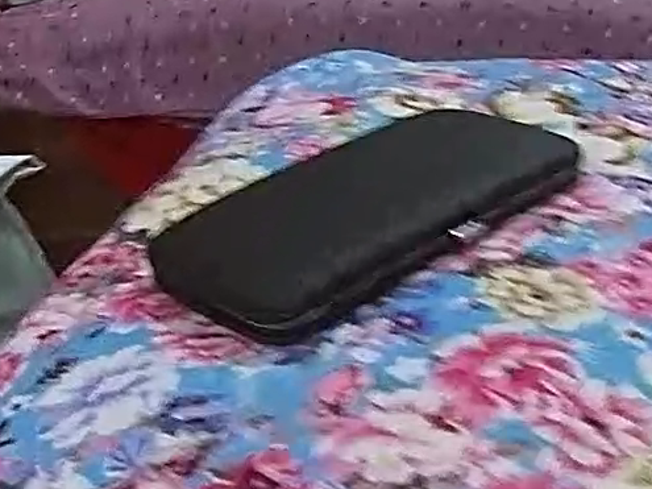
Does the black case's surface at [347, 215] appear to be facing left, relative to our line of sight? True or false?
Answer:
True.
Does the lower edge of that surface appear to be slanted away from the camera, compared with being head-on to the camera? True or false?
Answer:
False.
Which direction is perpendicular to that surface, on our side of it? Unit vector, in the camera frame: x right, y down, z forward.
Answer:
(-0.10, -0.86, -0.50)
